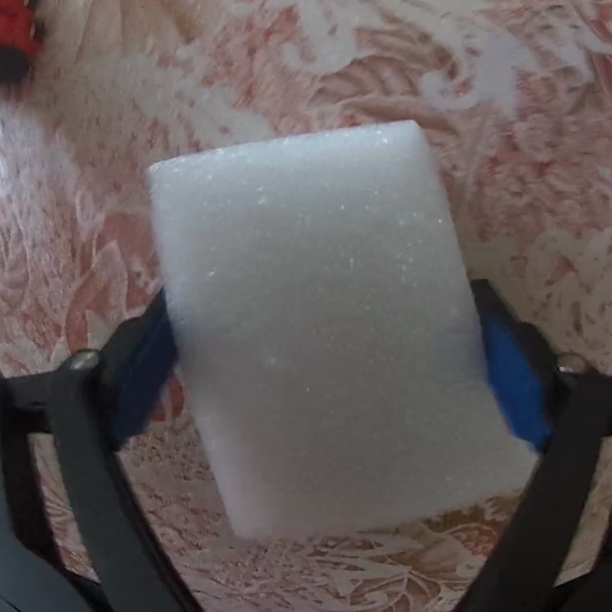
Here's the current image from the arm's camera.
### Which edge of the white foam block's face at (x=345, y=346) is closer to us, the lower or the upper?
Upper

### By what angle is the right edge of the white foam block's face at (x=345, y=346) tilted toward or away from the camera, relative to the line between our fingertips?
Away by 2°

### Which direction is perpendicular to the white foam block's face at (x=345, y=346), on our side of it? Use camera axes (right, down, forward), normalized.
x=-0.03, y=0.09, z=-1.00

